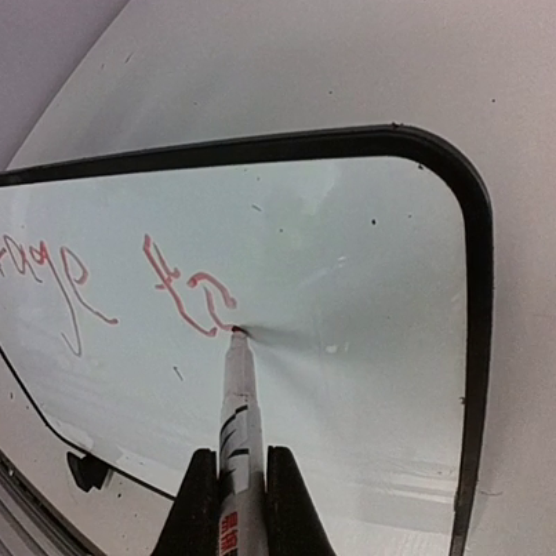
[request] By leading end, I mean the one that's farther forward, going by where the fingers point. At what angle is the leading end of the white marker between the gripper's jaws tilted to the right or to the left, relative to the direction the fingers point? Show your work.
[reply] Ends: upper [242, 327]; lower [242, 555]
Axis, lower to upper (right, down, forward): x=-0.07, y=-0.36, z=0.93
Fingers: x=-0.06, y=-0.54, z=0.84
Result: 0°
